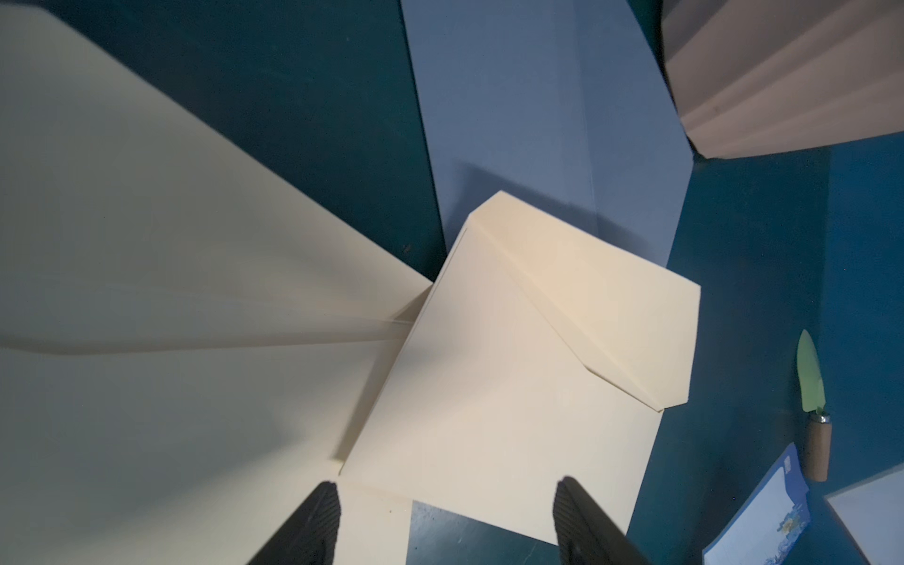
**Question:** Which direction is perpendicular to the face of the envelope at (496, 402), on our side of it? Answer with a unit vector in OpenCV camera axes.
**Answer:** (0.49, 0.04, -0.87)

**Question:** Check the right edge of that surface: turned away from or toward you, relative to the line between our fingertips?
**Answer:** away

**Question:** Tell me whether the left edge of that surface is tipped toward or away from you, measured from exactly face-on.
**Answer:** toward

